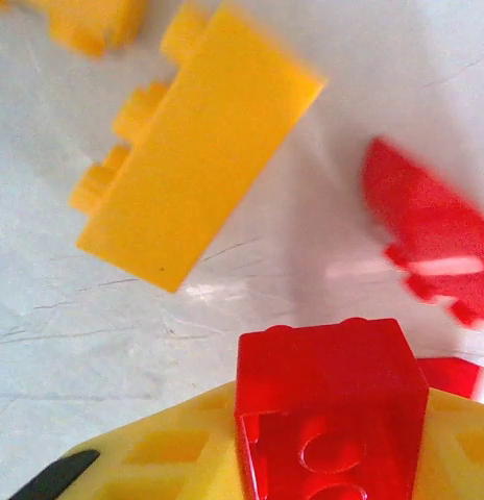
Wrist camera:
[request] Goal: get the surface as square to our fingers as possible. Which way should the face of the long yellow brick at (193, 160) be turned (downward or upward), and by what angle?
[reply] turn it up by 1 degree
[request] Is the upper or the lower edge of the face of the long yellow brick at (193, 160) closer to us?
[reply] upper
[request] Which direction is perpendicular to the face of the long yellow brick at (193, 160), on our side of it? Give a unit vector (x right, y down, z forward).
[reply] (0.01, 0.44, -0.90)
